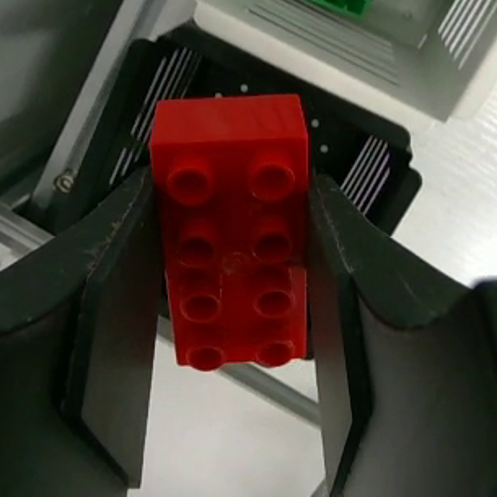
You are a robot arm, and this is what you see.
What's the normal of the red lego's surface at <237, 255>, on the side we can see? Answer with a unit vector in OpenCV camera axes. (0.00, 0.57, -0.82)
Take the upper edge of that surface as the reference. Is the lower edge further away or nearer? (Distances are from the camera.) Further away
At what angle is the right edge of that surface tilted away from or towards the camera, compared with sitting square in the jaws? 1 degree away
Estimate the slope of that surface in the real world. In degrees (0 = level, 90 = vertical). 12 degrees
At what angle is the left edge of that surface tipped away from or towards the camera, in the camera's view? 1 degree away
